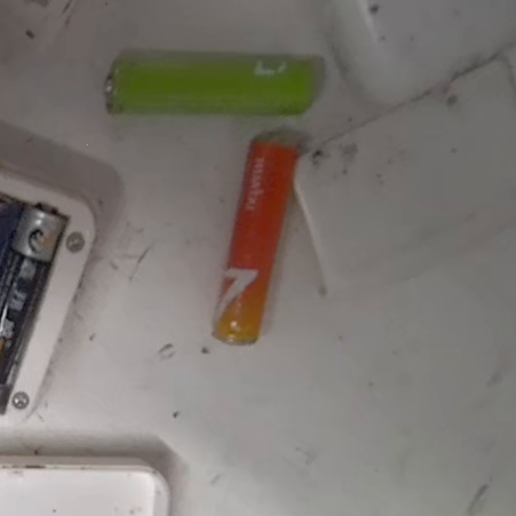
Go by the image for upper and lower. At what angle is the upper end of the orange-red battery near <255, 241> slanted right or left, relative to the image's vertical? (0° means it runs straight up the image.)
right by 13°
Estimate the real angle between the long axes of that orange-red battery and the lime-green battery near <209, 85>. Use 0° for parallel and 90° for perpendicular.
85°
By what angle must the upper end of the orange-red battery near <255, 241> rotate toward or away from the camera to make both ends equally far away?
turn it toward the camera by 1°
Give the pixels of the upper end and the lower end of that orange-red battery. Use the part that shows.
<280, 130> and <232, 343>
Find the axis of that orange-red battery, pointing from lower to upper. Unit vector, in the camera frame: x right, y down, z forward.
x=0.18, y=-0.98, z=0.00
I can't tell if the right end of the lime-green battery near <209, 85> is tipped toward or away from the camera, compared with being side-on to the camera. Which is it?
away from the camera
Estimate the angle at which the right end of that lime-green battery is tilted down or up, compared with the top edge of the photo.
down by 2°
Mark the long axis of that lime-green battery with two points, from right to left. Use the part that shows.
<320, 88> and <105, 82>
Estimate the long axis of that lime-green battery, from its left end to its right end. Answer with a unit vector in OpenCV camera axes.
x=0.95, y=0.08, z=0.30
